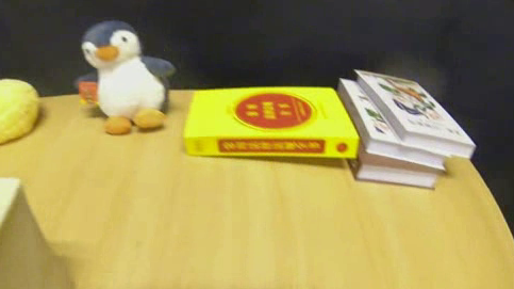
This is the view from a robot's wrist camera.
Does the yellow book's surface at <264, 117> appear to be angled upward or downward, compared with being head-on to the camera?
upward

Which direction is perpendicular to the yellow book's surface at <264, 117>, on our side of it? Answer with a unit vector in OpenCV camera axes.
[-0.04, -0.81, -0.59]

